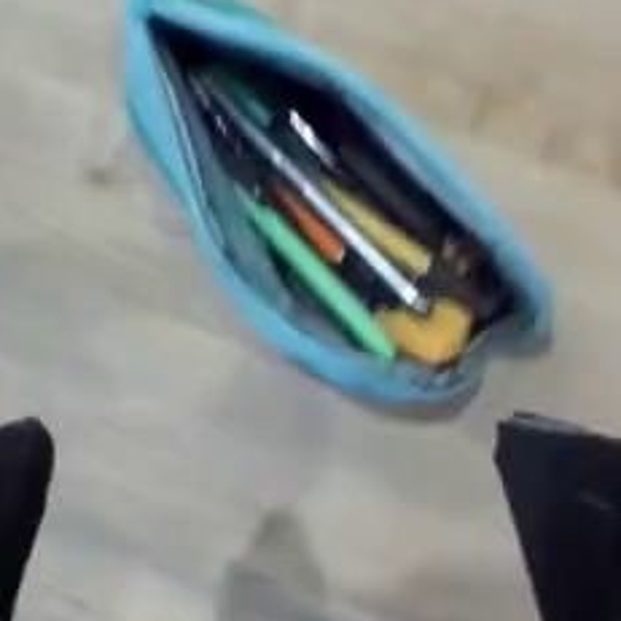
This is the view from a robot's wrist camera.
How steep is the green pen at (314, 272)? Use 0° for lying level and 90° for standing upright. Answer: 4°
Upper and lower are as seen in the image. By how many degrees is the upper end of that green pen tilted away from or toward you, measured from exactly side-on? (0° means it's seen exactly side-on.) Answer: Away by 10°
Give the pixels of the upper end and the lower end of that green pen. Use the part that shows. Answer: (235, 186) and (392, 357)
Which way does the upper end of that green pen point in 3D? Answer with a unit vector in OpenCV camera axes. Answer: (-0.67, -0.73, 0.15)
